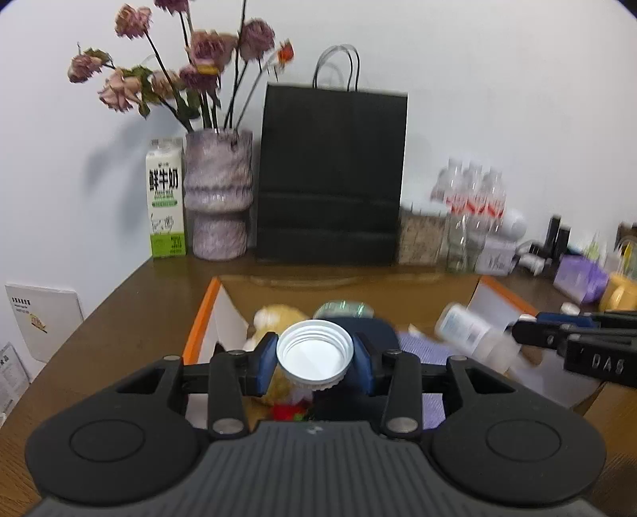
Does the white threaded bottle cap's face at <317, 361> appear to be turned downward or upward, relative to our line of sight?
Up
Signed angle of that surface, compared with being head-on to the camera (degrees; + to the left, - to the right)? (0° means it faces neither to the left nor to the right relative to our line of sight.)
-1
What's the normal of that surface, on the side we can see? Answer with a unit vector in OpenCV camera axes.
x=0.01, y=-0.77, z=-0.64
